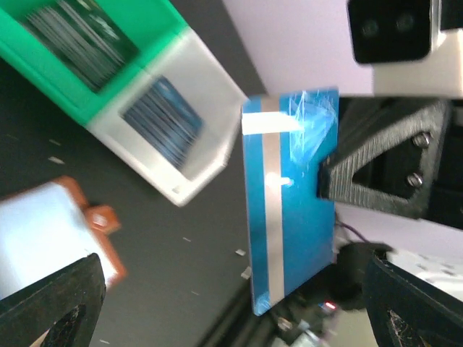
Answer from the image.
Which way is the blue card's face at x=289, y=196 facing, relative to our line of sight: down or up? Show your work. Normal (right, down, forward): [0.53, 0.17, -0.83]
Result: Down.
